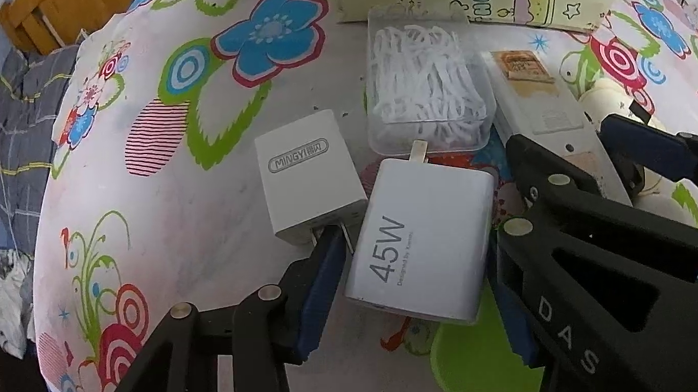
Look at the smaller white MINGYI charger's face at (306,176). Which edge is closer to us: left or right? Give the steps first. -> Normal (right, down, forward): (-0.17, -0.35, -0.92)
Result: right
